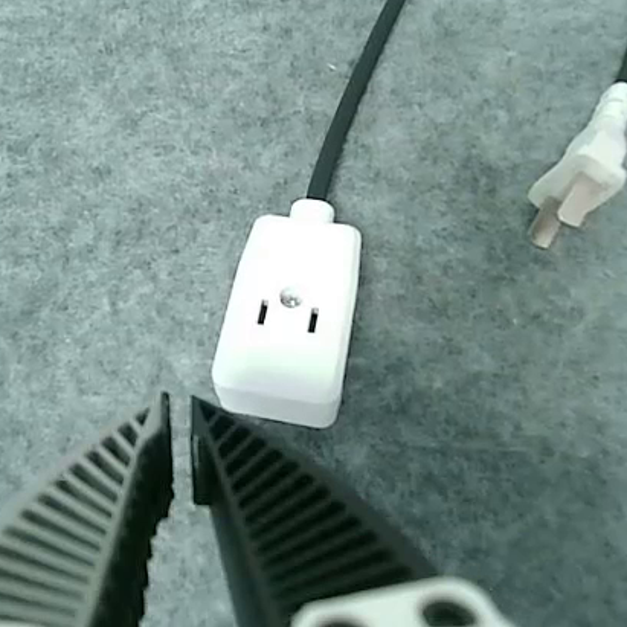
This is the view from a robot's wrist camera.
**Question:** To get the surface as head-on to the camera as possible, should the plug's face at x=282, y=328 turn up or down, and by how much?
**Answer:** turn it 25° down

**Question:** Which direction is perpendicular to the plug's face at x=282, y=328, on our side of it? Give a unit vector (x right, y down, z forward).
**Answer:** [0.02, -0.45, -0.90]

